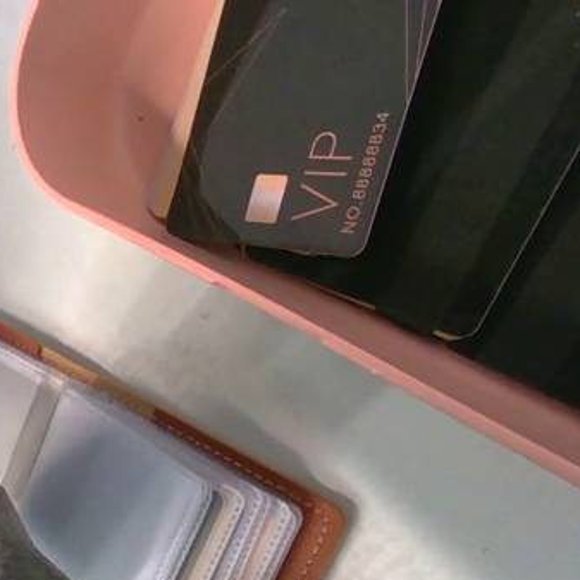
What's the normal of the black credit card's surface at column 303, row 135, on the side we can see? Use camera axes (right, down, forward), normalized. x=-0.49, y=-0.19, z=-0.85
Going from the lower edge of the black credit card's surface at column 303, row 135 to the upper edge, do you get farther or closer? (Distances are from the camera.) farther
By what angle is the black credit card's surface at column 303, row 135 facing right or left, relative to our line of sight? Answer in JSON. {"direction": "left", "degrees": 31}
